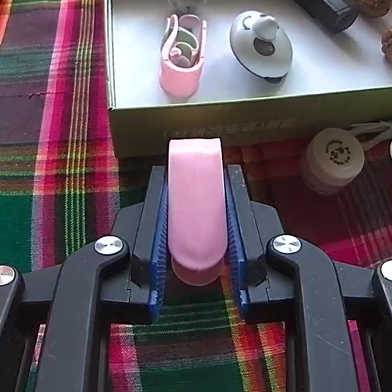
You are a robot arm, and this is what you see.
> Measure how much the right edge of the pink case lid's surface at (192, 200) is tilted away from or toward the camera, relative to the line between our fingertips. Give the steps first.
Normal (right, down, forward): x=-0.01, y=-0.37, z=-0.93
Line between the fingertips: x=1.00, y=0.00, z=0.02
Result: 2° toward the camera.
